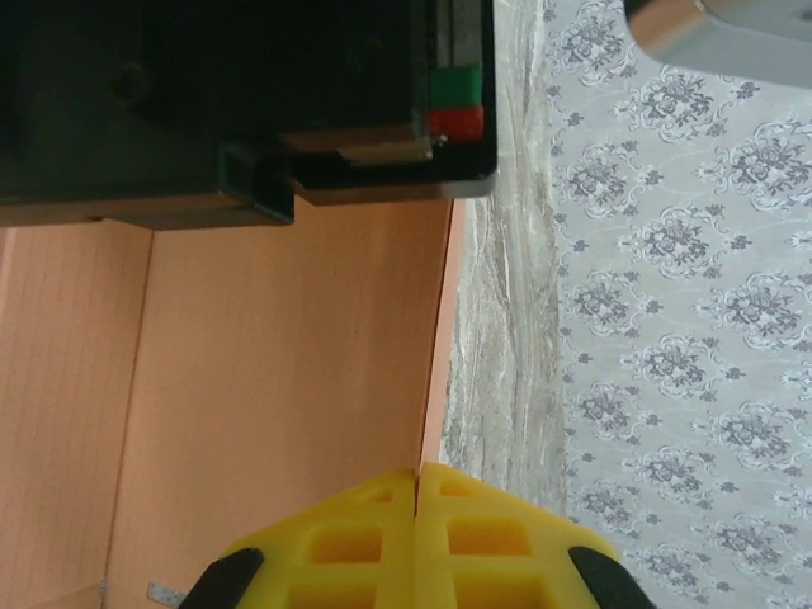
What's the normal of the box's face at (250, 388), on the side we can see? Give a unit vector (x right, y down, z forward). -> (-0.32, -0.03, -0.95)
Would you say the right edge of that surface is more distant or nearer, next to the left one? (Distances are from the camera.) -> Nearer.
